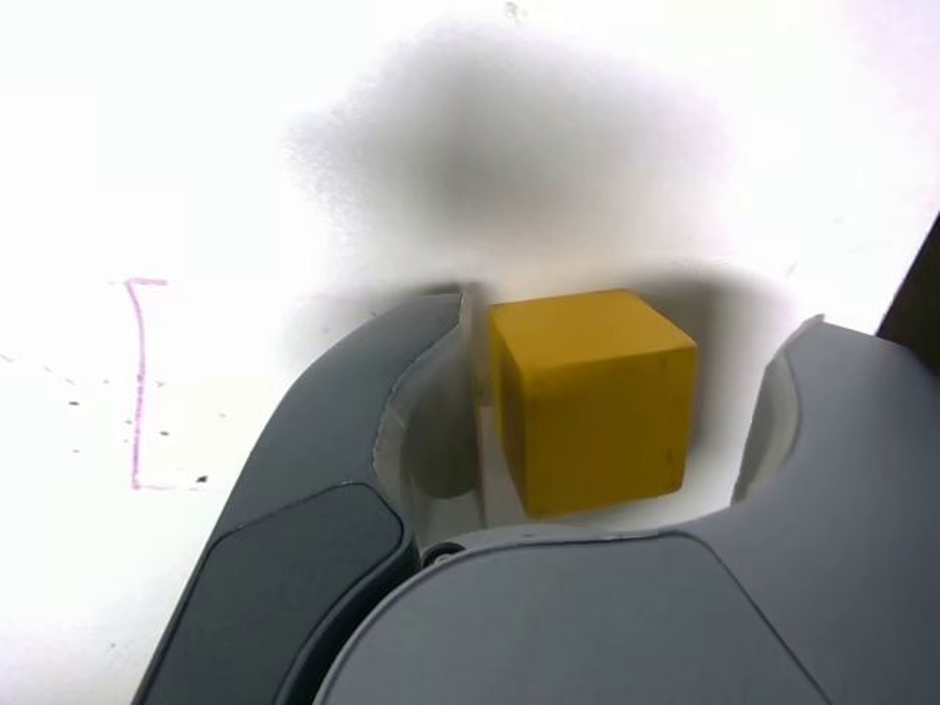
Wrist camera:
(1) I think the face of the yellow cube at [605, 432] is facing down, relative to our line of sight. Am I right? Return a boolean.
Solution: true
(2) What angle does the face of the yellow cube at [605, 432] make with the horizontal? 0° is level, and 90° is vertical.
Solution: 8°
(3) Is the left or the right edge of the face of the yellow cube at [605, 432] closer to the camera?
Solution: left
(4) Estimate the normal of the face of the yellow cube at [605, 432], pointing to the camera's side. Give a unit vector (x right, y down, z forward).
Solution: x=0.20, y=0.28, z=-0.94
